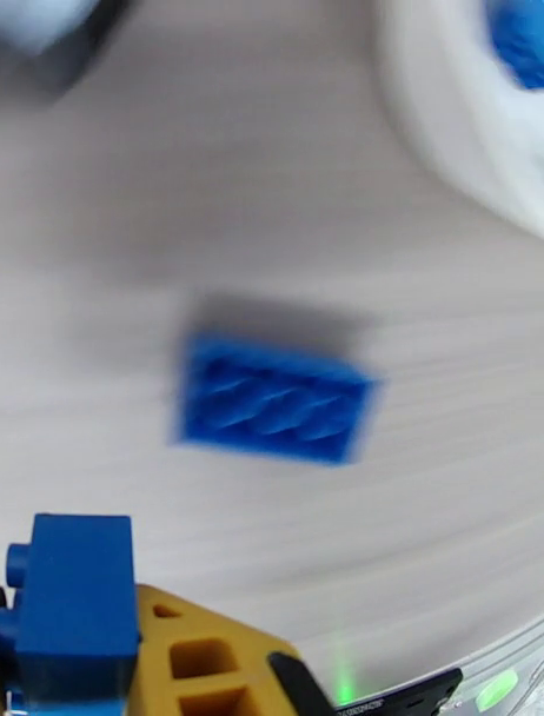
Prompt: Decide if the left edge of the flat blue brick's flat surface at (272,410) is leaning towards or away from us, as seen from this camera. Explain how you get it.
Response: Normal (right, down, forward): x=0.26, y=0.29, z=-0.92
Result: towards

